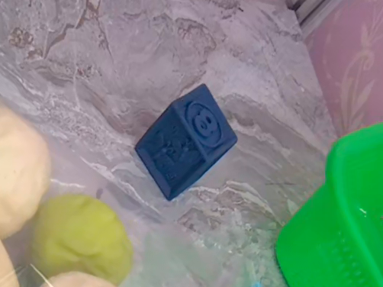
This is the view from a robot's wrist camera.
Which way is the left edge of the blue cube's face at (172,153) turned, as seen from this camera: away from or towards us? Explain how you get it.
Normal (right, down, forward): x=-0.48, y=0.27, z=-0.84
Result: away
